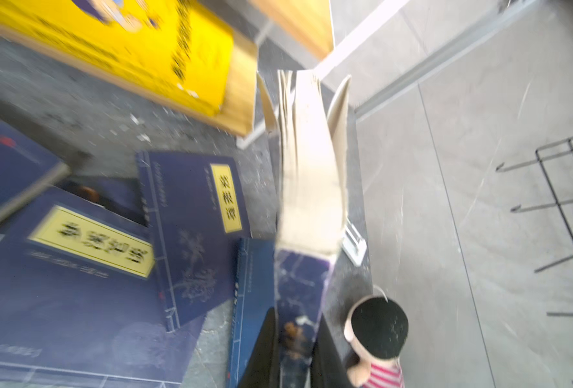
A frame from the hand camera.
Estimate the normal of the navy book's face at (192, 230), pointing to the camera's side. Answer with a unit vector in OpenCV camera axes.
(0.70, -0.30, -0.64)
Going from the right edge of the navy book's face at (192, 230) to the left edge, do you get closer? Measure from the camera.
Yep.
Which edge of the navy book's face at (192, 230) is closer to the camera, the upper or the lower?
Lower.
